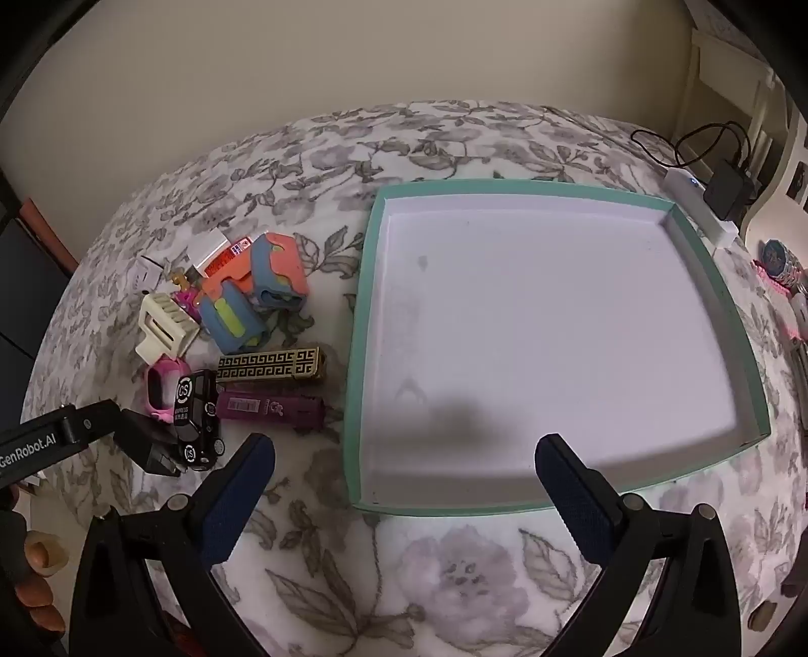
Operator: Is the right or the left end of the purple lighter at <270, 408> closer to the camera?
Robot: The right end
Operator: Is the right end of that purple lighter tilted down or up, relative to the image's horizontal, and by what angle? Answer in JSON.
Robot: {"direction": "down", "degrees": 7}
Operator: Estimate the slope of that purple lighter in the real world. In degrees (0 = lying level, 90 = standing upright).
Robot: 1 degree
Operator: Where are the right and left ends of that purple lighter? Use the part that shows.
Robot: <324, 414> and <216, 401>
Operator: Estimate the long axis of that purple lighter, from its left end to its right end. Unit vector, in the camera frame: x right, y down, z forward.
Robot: (0.99, 0.00, -0.14)
